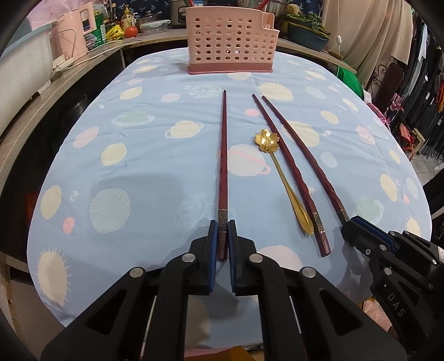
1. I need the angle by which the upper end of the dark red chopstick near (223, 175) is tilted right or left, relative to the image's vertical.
1° right
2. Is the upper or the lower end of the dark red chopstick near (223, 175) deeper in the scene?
Upper
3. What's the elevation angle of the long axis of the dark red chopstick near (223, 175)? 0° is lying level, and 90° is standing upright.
1°
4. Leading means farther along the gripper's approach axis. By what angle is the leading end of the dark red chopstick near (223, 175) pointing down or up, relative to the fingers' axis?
40° up
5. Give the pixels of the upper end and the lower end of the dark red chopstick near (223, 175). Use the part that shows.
(224, 90) and (222, 260)
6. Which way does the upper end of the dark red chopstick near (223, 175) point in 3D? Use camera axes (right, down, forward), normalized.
x=0.02, y=-0.83, z=0.56
